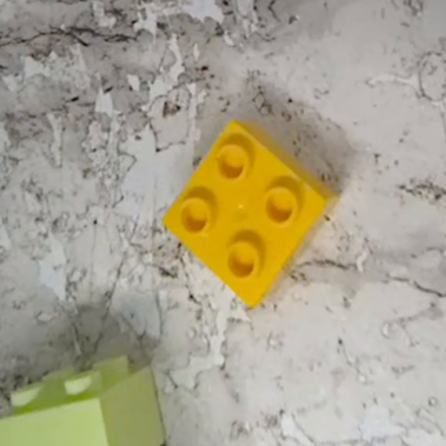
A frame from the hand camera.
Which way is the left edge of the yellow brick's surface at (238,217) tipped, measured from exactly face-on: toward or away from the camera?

away from the camera

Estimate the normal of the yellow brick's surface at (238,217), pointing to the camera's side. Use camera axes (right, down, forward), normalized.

x=-0.28, y=0.05, z=-0.96

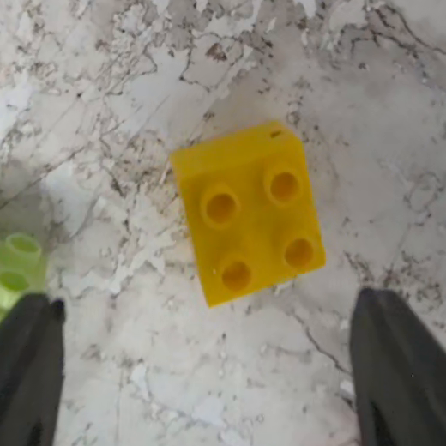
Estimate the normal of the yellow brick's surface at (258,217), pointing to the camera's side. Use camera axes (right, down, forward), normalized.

x=0.20, y=0.36, z=-0.91

